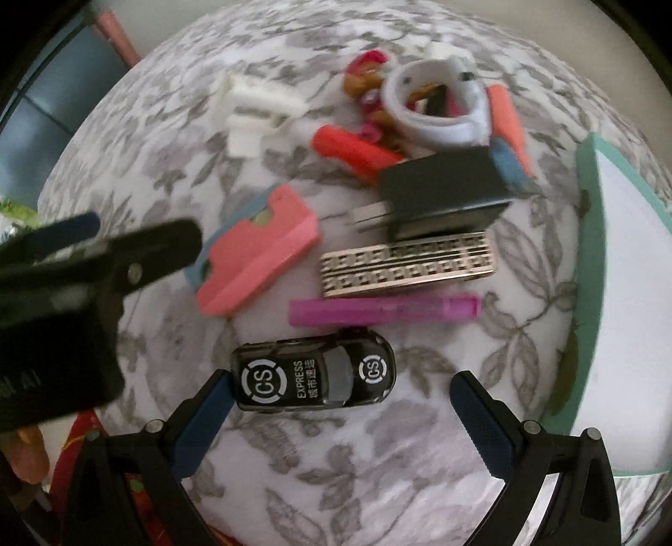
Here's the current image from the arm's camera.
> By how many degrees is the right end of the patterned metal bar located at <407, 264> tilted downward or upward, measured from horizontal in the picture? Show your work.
Ends: right <494, 251>; left <320, 279>
Result: 9° up
